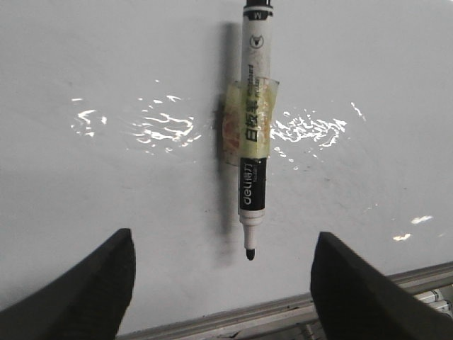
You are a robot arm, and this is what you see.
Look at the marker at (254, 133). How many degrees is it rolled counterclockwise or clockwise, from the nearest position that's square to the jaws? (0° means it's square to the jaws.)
0°

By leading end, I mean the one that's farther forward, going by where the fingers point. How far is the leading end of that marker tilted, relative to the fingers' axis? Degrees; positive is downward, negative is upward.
-73

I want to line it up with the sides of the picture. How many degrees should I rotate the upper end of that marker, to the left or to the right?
turn it to the left by 2°

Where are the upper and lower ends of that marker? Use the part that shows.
(259, 0) and (249, 260)

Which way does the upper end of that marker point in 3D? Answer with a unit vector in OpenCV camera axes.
[0.03, -0.99, -0.11]

